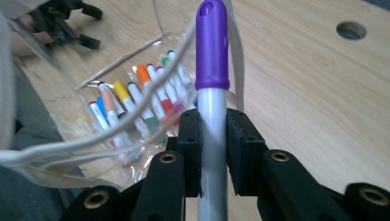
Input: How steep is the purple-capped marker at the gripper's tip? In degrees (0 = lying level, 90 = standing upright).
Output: 19 degrees
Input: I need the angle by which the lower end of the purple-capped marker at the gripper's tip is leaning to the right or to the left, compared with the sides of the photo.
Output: to the right by 1 degree
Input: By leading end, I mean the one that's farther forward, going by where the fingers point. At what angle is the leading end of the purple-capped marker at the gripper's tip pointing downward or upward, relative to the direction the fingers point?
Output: upward by 64 degrees
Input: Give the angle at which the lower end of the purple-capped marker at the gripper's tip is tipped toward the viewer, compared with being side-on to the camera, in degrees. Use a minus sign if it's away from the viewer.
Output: 10
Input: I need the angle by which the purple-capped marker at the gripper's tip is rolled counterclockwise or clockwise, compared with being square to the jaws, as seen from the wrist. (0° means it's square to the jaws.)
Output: 0 degrees
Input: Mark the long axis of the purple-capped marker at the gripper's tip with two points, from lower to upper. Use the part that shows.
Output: (x=214, y=220) and (x=212, y=0)
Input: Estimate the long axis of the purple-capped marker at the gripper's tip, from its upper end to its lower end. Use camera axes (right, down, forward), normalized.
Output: x=0.00, y=0.99, z=-0.13
